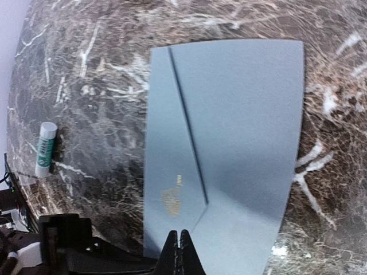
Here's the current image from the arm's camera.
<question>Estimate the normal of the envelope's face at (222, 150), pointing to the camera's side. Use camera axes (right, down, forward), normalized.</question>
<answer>(-0.49, 0.05, -0.87)</answer>
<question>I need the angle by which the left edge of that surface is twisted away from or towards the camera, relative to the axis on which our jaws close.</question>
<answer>30° away</answer>
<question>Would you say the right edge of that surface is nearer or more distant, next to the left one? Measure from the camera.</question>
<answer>nearer</answer>
